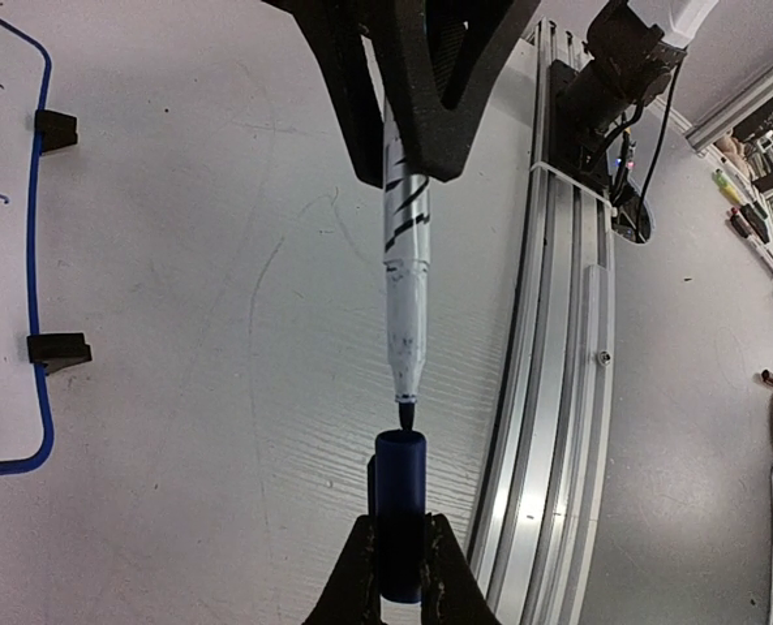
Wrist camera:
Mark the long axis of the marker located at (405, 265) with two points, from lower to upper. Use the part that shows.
(410, 429) and (399, 101)
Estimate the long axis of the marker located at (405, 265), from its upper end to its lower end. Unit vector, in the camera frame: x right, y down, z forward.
x=0.03, y=1.00, z=-0.01
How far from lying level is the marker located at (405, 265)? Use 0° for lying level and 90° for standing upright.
19°
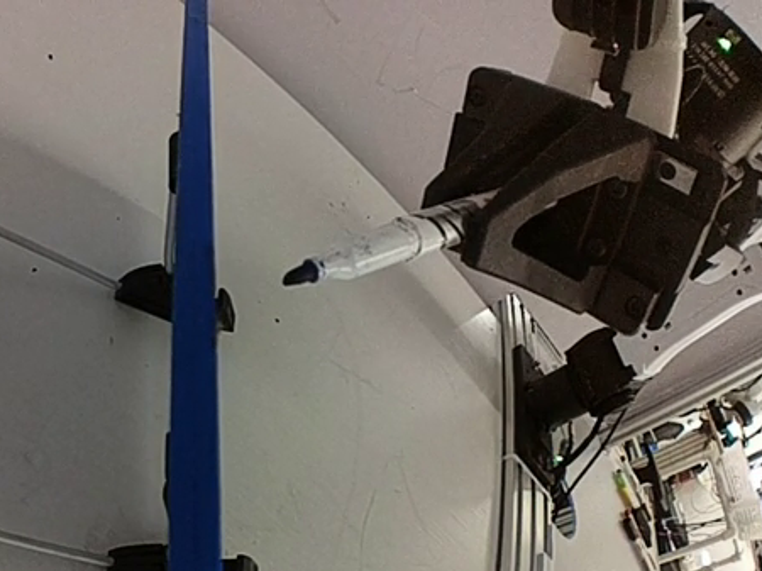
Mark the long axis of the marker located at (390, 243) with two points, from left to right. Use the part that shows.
(285, 287) and (496, 201)
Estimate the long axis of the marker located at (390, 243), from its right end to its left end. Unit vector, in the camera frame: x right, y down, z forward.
x=-0.67, y=0.31, z=-0.68
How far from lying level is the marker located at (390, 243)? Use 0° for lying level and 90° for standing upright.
21°
